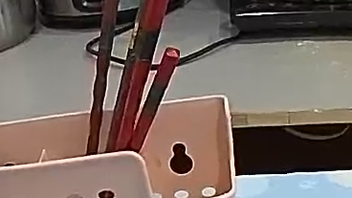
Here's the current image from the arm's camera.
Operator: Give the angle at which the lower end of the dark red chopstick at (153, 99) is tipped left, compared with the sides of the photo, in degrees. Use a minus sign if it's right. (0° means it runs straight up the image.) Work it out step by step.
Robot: Ends: lower (133, 150); upper (175, 47)
Result: 22
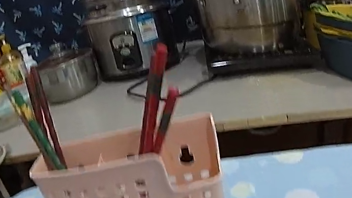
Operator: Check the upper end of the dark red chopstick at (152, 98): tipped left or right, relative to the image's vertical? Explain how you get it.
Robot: Ends: upper (160, 42); lower (144, 155)
Result: right
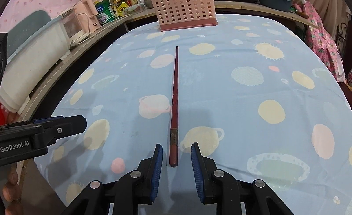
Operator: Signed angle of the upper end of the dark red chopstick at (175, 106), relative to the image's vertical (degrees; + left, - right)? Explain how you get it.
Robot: Ends: upper (177, 46); lower (173, 167)
Result: -2
